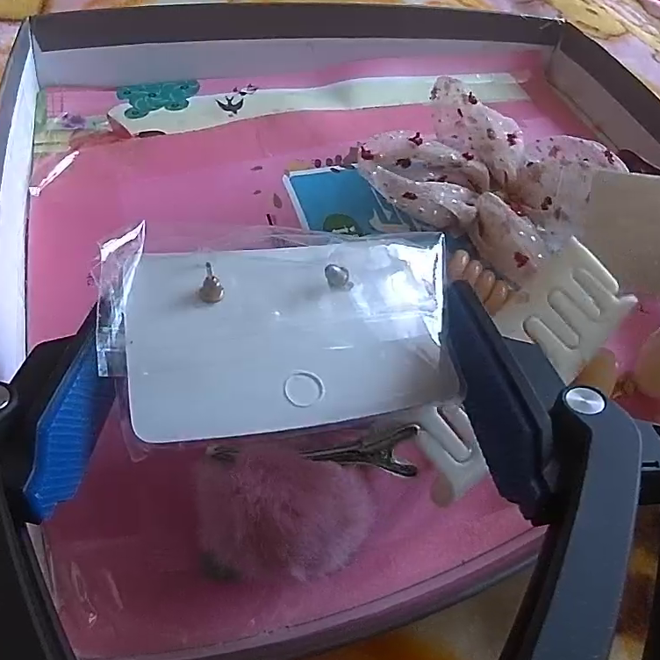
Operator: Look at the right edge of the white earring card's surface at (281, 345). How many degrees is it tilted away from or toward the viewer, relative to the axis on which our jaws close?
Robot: 6° away from the viewer
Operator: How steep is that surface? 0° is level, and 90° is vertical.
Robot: 10°
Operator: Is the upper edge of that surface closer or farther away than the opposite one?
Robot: farther away
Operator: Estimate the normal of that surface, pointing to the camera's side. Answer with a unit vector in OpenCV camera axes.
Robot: (0.20, -0.34, -0.92)
